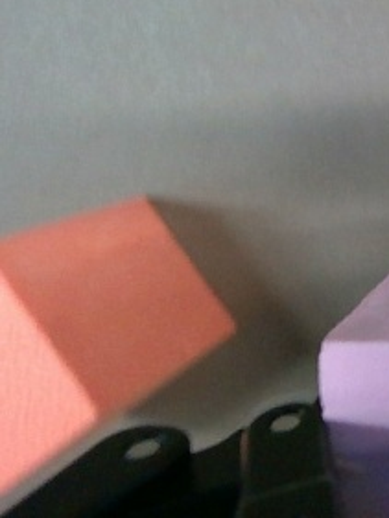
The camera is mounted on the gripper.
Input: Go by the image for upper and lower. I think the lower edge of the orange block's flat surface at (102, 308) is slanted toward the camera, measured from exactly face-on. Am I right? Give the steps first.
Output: Normal (right, down, forward): (0.62, -0.50, -0.61)
Result: Yes
